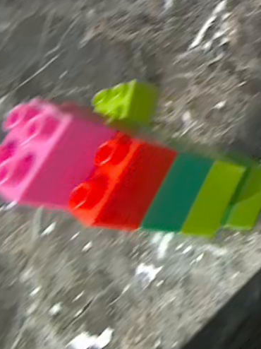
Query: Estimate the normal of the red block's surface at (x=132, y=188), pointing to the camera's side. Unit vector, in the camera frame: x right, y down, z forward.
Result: [0.51, 0.32, -0.80]
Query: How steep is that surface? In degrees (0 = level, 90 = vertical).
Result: 88°
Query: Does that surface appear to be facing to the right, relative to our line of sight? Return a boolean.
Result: true
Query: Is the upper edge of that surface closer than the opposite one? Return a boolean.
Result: true
